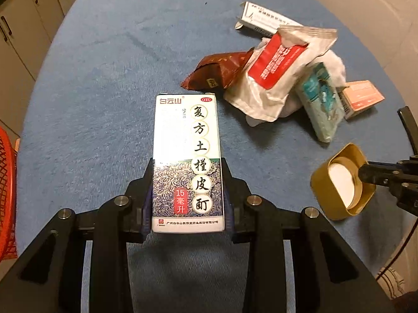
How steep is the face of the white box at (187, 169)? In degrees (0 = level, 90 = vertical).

6°

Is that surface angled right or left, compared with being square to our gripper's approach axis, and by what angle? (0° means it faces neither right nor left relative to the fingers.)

1° left

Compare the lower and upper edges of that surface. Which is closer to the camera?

lower

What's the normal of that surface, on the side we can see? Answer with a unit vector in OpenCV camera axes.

x=0.10, y=-0.25, z=-0.96

